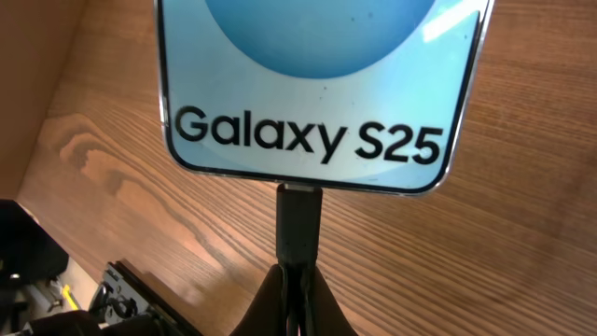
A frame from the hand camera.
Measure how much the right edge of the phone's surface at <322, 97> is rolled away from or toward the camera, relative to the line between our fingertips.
5° toward.

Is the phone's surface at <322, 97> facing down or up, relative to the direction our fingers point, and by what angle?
6° up.

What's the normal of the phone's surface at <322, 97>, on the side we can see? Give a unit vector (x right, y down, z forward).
x=-0.08, y=0.32, z=-0.94

